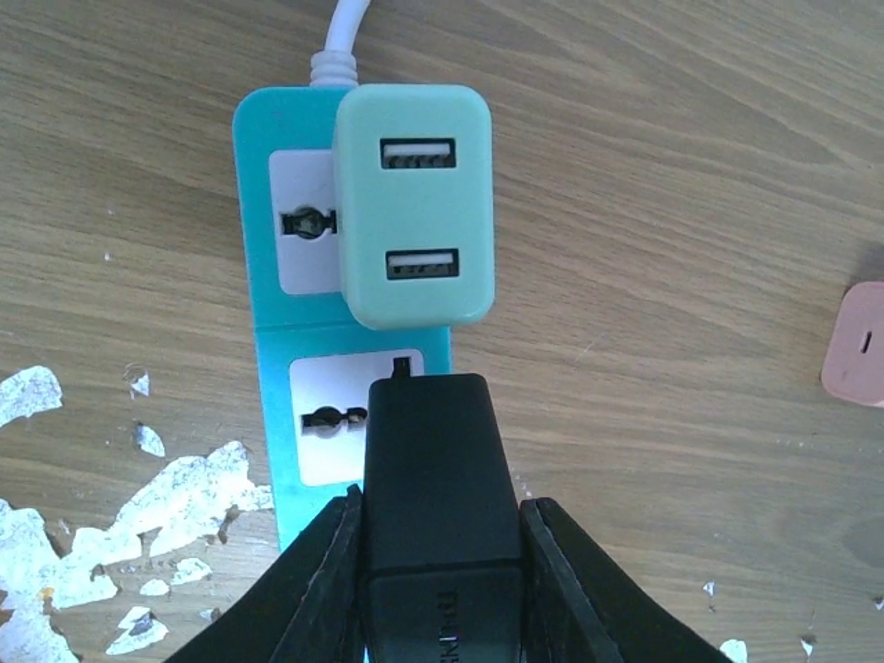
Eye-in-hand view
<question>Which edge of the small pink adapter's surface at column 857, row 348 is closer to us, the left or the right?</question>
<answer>right</answer>
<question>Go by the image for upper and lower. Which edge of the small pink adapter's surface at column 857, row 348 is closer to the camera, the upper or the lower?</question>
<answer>lower</answer>
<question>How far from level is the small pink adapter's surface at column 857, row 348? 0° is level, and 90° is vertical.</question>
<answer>90 degrees</answer>
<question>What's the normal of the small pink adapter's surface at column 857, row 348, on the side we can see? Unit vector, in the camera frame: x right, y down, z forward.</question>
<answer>x=-0.97, y=-0.15, z=-0.22</answer>
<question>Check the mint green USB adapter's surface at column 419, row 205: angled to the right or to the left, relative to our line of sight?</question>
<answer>right</answer>
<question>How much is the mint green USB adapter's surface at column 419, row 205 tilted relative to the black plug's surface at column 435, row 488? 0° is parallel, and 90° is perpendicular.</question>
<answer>67 degrees</answer>
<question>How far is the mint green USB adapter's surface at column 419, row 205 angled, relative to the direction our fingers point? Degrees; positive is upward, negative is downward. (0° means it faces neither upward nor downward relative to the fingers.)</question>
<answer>16</answer>
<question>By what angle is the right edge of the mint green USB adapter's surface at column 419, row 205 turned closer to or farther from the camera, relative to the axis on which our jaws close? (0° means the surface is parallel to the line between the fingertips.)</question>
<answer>farther by 11 degrees</answer>
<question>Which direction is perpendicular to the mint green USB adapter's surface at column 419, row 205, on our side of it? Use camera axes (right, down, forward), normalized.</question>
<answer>x=0.18, y=0.15, z=-0.97</answer>
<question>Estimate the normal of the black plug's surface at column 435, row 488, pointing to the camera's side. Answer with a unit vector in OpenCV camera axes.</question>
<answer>x=-0.01, y=-0.84, z=-0.54</answer>
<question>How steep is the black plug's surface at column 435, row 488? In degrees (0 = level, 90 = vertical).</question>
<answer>68 degrees</answer>
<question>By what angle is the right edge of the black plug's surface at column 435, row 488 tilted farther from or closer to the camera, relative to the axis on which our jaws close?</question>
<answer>0 degrees</answer>
